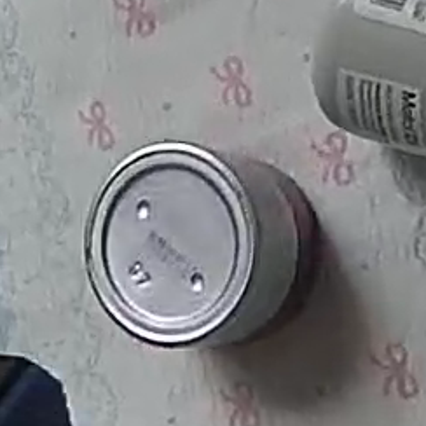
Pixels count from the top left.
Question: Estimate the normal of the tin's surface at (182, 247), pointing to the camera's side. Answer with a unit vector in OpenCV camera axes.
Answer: x=-0.46, y=-0.02, z=-0.89

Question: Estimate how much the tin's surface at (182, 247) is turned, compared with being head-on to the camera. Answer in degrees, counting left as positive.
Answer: 29

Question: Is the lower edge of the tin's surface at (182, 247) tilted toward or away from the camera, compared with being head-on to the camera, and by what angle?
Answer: 0°

